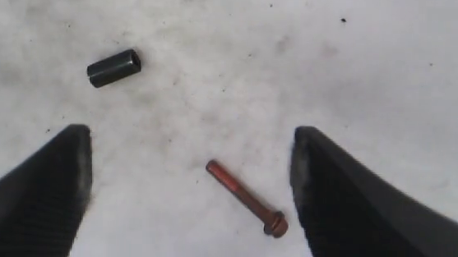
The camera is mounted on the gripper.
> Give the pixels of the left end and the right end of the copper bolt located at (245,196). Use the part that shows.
(208,162) and (285,233)
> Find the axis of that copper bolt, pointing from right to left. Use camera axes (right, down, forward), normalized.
[-0.72, -0.65, -0.23]
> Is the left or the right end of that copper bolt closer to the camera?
left
